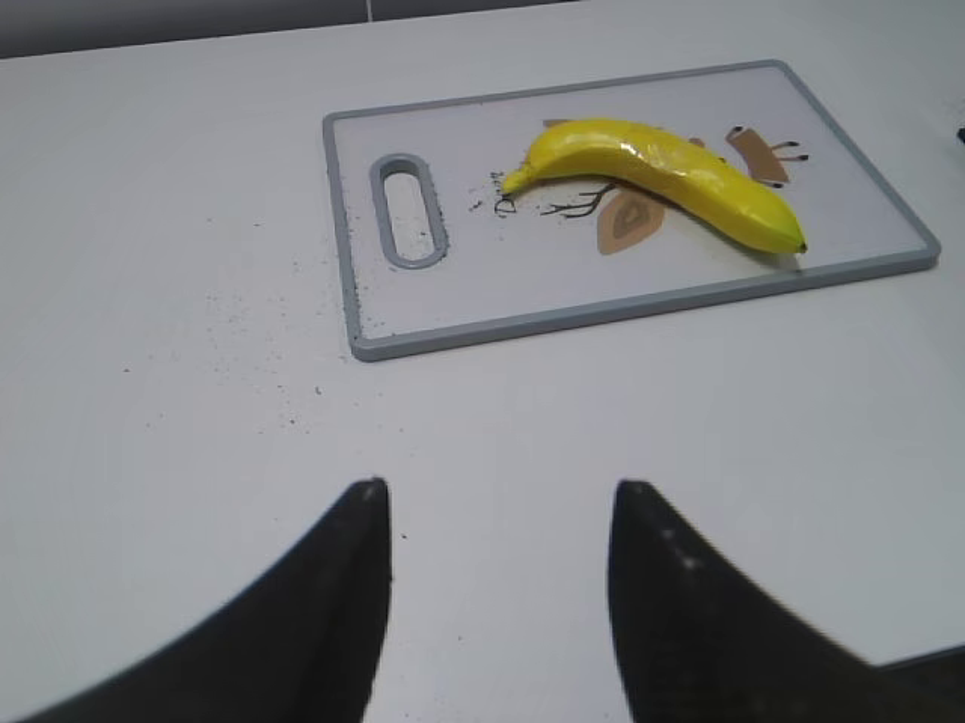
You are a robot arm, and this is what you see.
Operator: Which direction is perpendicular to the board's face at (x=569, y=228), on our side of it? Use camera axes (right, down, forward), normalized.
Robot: (-0.03, -0.60, -0.80)
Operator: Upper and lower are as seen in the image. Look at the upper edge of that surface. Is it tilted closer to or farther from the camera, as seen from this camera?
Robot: farther from the camera
